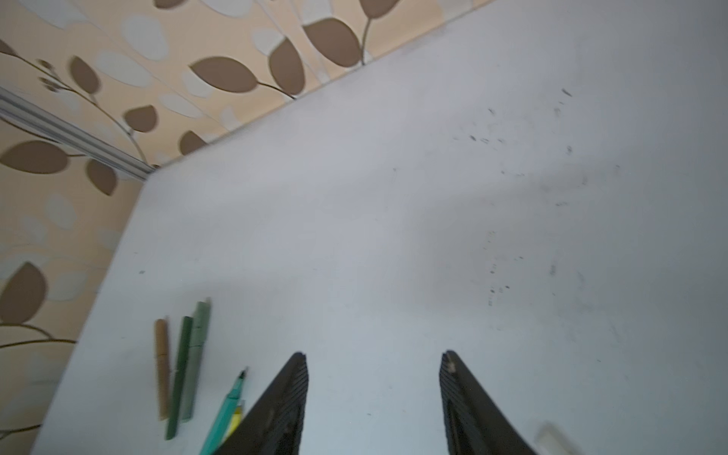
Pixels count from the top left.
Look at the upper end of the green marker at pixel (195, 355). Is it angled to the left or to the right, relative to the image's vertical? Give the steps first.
Ends: upper (204, 299); lower (184, 422)
Result: To the right.
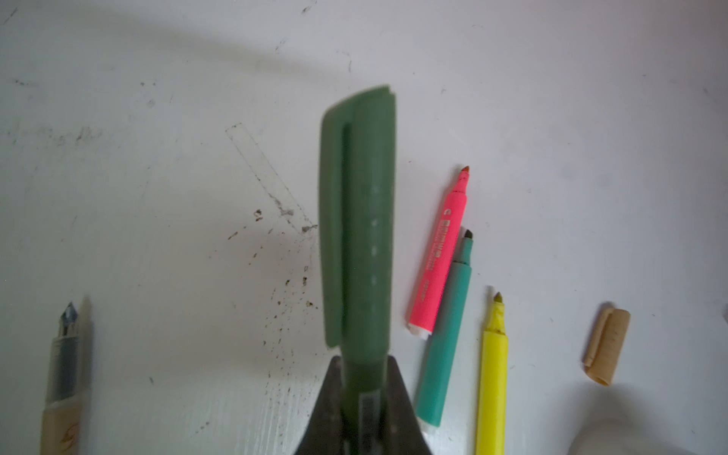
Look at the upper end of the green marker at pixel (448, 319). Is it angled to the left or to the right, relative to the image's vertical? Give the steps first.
Ends: upper (468, 230); lower (426, 423)
Result: To the right.
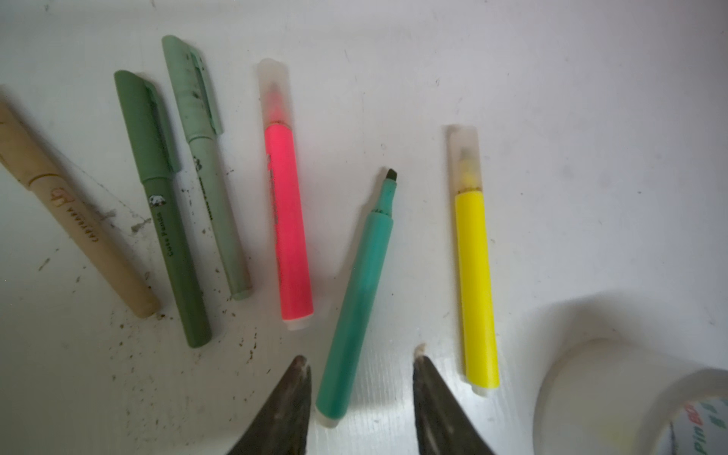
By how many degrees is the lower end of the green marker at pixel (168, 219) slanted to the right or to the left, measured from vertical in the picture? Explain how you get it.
Ends: lower (199, 346); upper (132, 71)
Result: 14° to the right.
